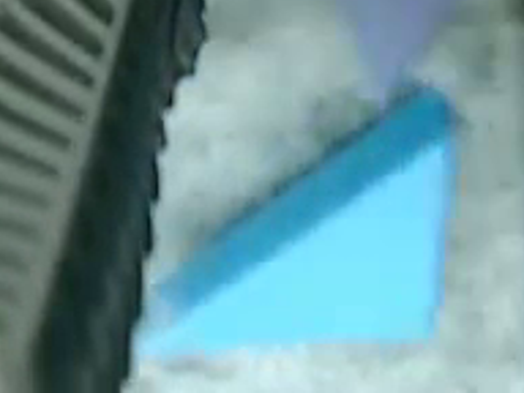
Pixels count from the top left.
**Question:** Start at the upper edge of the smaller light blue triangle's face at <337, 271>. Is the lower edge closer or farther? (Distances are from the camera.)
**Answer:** farther

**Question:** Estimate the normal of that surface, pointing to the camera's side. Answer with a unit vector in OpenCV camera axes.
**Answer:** [0.02, 0.77, -0.63]

